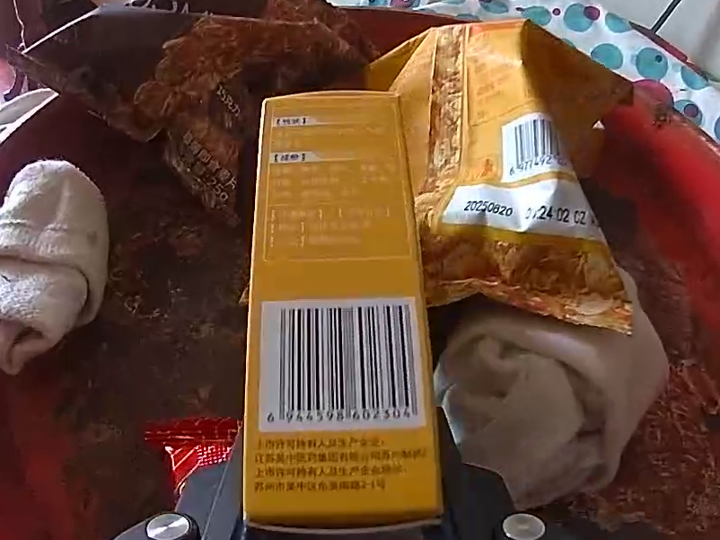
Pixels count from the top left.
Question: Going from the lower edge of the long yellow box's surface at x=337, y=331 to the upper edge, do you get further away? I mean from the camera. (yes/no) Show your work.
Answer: Normal (right, down, forward): (0.03, -0.45, -0.89)
Result: yes

